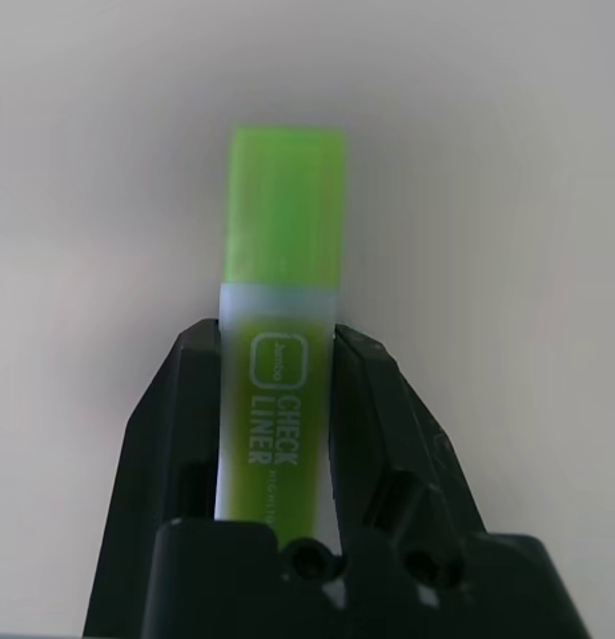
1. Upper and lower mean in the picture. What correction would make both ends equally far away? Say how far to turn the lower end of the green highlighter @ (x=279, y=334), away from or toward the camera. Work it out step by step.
Ends: lower (x=260, y=543); upper (x=298, y=128)
Axis, upper to lower (right, down, forward): x=-0.09, y=1.00, z=0.04
Result: Turn it 5 degrees toward the camera
